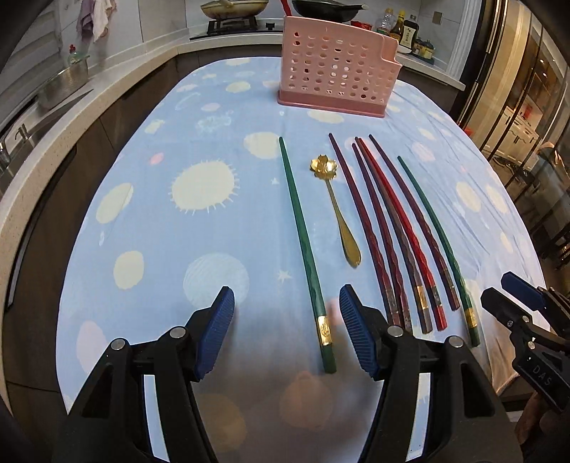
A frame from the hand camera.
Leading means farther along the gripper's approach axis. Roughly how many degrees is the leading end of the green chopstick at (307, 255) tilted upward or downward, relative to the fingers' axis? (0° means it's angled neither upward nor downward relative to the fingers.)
43 degrees up.
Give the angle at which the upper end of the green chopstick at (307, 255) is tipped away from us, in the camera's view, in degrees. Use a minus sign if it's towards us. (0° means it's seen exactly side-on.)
34
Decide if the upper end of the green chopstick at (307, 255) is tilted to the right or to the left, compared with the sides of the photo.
Left.
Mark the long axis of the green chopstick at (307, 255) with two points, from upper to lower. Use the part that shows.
(279, 137) and (331, 373)
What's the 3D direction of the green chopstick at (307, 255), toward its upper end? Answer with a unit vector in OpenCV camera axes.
[-0.15, -0.84, 0.52]
